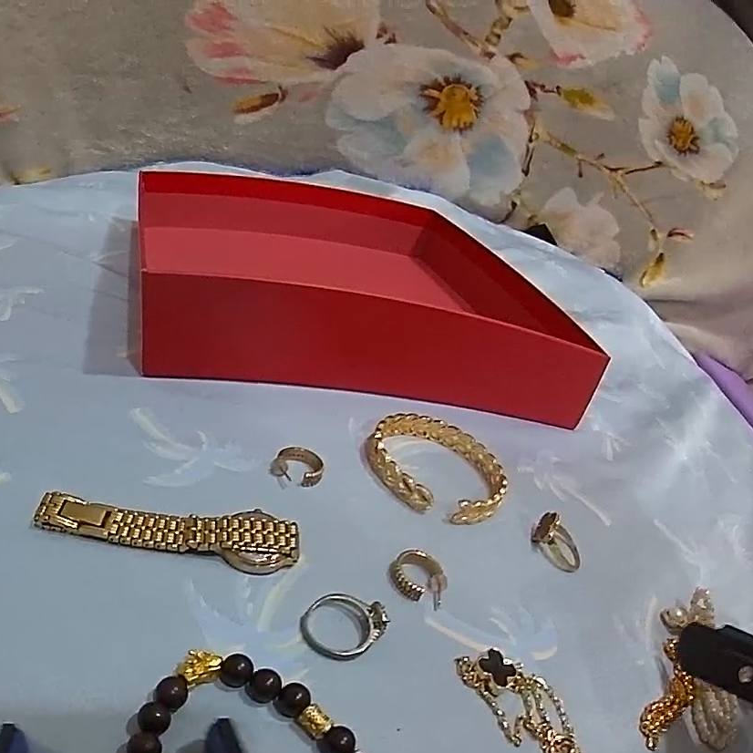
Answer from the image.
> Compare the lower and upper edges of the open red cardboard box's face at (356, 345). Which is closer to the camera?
Upper
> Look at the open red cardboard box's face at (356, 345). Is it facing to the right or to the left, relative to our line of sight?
Right
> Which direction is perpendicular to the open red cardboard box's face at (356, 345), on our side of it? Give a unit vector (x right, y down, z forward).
[0.29, 0.54, -0.79]
